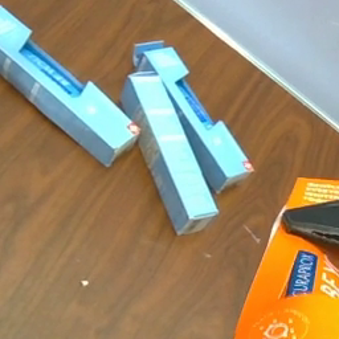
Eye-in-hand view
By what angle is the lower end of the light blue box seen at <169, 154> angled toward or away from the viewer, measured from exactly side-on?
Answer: 25° toward the viewer.
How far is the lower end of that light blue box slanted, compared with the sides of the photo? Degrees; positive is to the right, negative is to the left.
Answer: 20
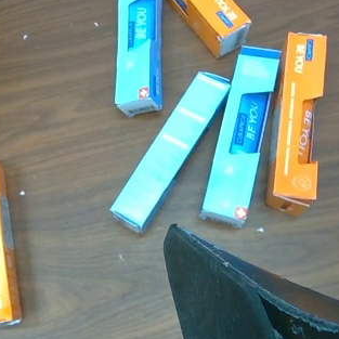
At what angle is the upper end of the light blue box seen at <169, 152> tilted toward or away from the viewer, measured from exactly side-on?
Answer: 19° away from the viewer.
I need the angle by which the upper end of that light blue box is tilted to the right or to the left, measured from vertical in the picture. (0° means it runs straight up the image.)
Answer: 31° to the right.
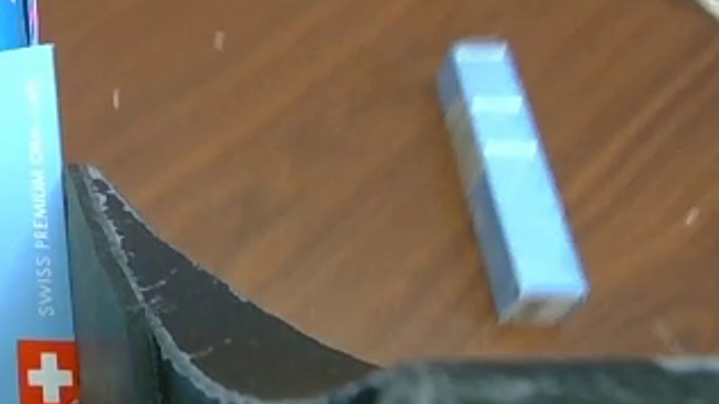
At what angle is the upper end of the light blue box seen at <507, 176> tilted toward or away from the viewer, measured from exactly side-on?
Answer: 28° away from the viewer.
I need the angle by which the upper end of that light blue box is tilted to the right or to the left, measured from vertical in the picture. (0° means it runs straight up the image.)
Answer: 14° to the left.
